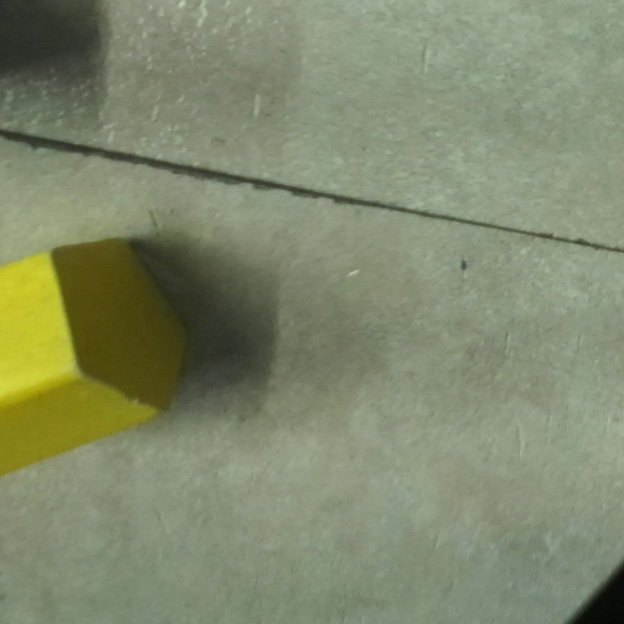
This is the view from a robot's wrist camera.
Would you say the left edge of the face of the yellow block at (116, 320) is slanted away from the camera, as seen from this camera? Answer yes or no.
no
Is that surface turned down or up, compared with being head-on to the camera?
up
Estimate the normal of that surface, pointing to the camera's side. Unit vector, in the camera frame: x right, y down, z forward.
(0.85, -0.36, -0.38)
